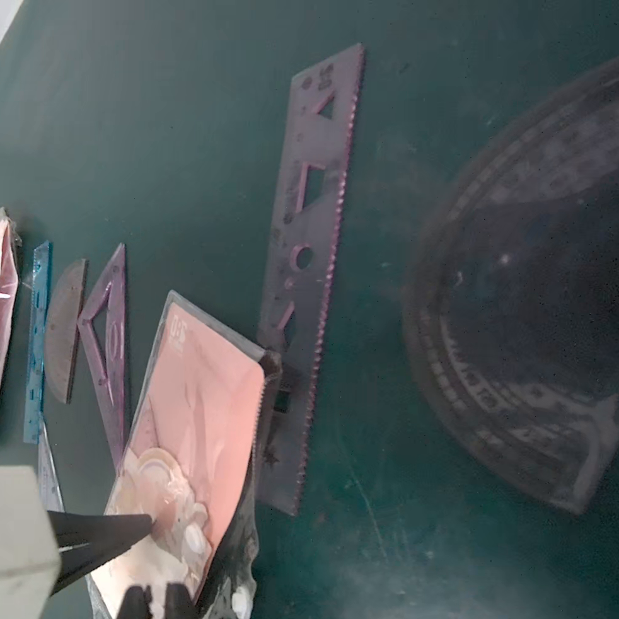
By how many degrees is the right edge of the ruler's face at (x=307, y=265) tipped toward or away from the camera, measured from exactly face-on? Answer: 33 degrees toward the camera
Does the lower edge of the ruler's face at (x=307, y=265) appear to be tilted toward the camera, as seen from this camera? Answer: yes
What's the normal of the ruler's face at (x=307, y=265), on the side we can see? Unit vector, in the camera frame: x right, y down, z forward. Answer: x=-0.52, y=-0.21, z=-0.83
